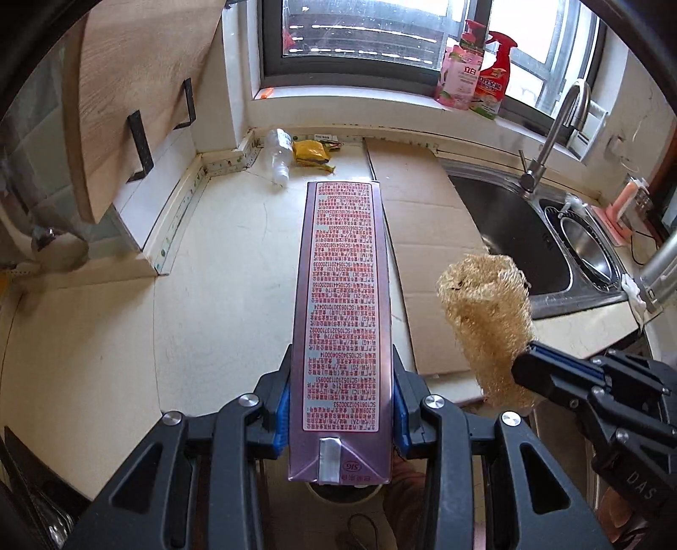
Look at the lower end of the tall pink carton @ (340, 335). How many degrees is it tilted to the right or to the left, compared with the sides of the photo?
2° left
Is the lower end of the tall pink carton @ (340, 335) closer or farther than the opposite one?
Closer
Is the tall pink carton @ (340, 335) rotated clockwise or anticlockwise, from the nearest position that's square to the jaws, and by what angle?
2° clockwise
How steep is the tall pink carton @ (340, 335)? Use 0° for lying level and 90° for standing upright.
10°
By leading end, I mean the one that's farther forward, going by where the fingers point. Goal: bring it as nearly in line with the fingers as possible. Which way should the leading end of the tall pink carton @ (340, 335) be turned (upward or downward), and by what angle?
Turn it 52° down
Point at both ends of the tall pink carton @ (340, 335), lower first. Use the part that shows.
(334, 487) and (344, 180)
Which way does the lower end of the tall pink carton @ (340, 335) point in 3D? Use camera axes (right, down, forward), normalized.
x=-0.03, y=0.90, z=-0.43
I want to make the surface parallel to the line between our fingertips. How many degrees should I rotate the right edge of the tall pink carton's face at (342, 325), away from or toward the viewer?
Turn it 2° away from the viewer
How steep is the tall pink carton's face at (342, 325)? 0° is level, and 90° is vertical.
11°
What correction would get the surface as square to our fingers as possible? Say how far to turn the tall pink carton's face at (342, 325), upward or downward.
Turn it 38° down
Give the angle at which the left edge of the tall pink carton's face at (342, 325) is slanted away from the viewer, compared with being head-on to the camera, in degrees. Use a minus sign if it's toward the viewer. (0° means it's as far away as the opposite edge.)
0
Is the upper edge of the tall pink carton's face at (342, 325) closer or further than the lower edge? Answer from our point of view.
Further
